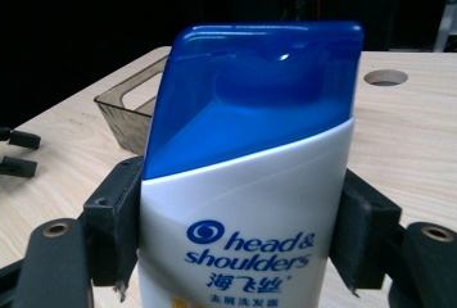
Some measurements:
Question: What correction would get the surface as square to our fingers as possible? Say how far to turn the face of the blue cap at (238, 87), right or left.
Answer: Turn it right by 10°

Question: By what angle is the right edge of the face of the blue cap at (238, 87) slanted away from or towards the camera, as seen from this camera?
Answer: Towards the camera by 2°

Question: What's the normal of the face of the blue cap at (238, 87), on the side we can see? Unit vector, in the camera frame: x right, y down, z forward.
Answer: (-0.07, 0.26, -0.96)

